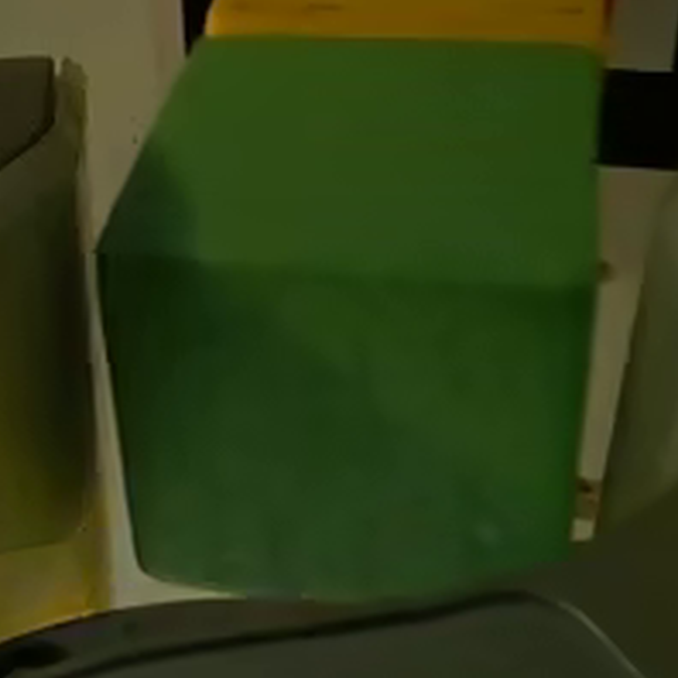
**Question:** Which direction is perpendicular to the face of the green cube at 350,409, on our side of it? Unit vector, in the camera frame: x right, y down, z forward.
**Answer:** [-0.09, 0.52, -0.85]

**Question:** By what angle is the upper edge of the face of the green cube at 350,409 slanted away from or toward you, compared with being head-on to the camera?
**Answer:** Toward me by 34 deg

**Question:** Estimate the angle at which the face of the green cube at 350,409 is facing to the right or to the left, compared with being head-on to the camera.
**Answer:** To the left by 6 deg

